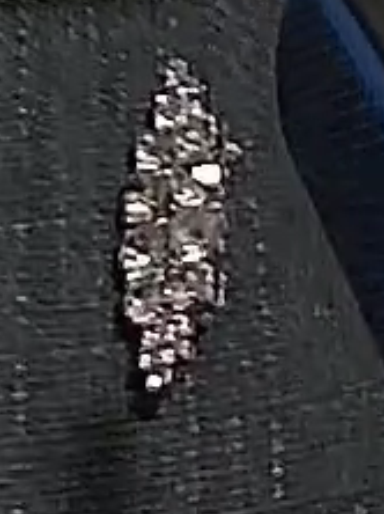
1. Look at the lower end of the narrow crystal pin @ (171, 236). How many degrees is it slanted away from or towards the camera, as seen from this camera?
towards by 21 deg
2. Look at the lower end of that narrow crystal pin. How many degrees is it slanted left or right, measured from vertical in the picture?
left by 5 deg
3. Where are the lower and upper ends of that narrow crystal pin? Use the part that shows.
(154, 413) and (185, 57)
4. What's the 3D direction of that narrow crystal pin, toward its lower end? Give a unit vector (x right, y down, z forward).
x=-0.05, y=0.94, z=-0.34
